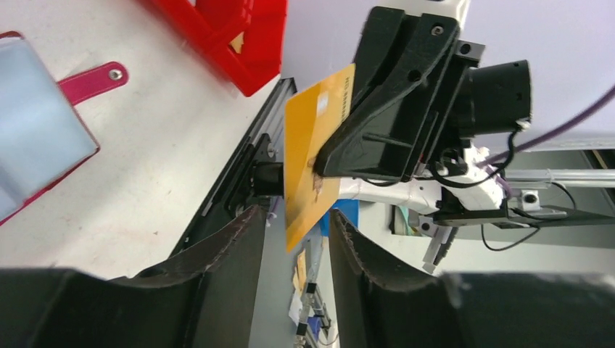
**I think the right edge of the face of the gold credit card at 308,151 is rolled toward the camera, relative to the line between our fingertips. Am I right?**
No

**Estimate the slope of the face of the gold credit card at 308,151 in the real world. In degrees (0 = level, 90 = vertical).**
24°

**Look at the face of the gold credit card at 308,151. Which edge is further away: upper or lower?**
Lower

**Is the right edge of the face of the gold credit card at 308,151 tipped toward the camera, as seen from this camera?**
No

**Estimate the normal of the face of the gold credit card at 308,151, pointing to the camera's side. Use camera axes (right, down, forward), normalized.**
x=0.82, y=0.36, z=-0.46

